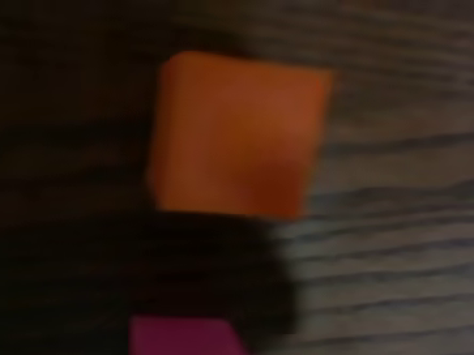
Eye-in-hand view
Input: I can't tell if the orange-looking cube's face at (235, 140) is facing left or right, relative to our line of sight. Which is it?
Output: right
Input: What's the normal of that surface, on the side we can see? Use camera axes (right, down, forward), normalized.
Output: x=0.25, y=0.19, z=-0.95
